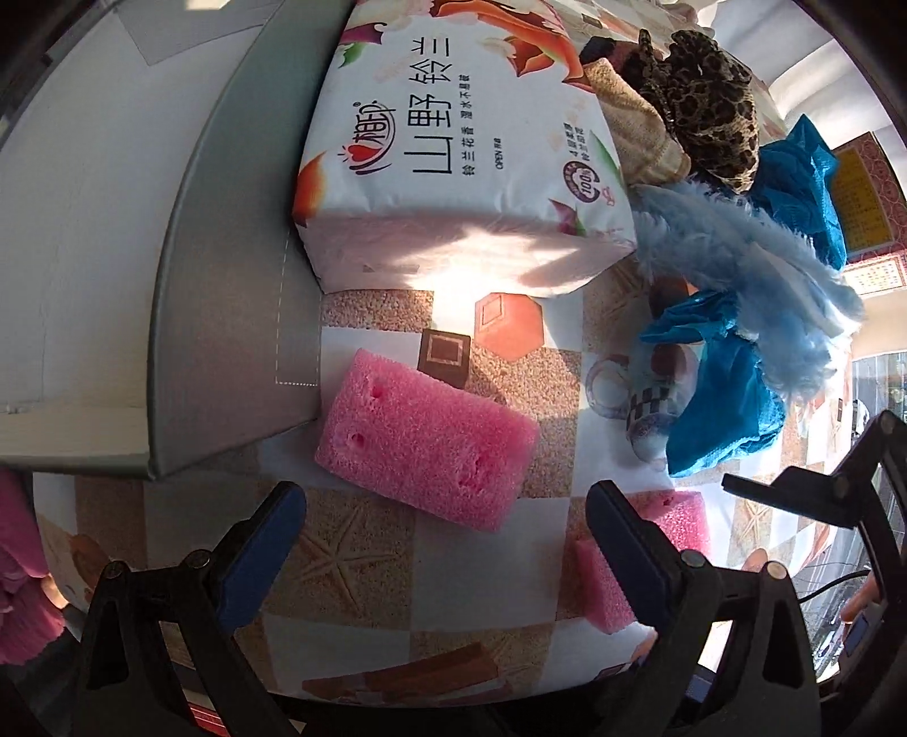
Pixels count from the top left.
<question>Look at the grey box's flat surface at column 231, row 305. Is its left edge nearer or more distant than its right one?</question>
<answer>nearer</answer>
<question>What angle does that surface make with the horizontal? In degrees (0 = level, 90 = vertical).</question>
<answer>90°</answer>
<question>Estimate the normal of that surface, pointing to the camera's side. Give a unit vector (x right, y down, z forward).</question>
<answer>x=0.99, y=0.02, z=0.16</answer>
